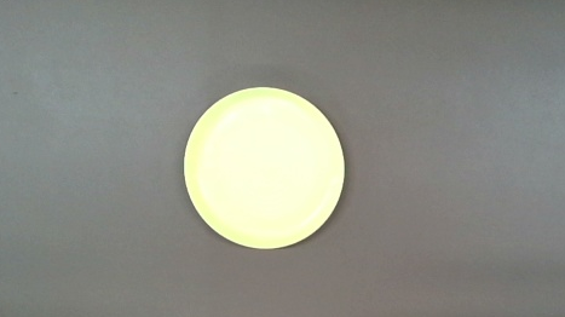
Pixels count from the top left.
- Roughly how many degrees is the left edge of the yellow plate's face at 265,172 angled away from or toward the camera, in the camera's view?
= 6 degrees away from the camera
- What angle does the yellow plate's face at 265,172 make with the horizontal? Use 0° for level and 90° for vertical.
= 1 degree
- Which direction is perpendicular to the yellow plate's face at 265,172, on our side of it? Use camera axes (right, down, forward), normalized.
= [-0.06, -0.01, -1.00]
